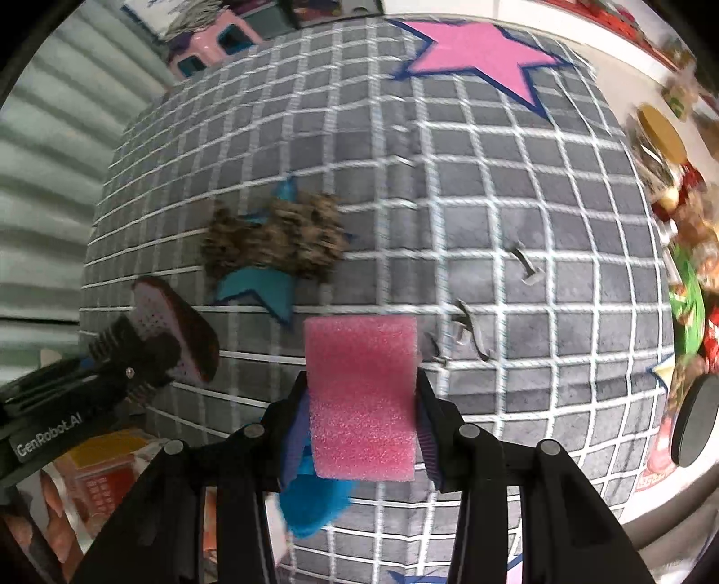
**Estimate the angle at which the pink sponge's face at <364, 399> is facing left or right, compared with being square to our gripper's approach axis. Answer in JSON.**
{"direction": "left", "degrees": 6}

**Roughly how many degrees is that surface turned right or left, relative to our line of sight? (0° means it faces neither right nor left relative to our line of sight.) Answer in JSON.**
{"direction": "left", "degrees": 5}

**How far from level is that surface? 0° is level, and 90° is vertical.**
8 degrees

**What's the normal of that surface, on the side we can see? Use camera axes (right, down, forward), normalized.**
x=-0.11, y=-0.10, z=-0.99

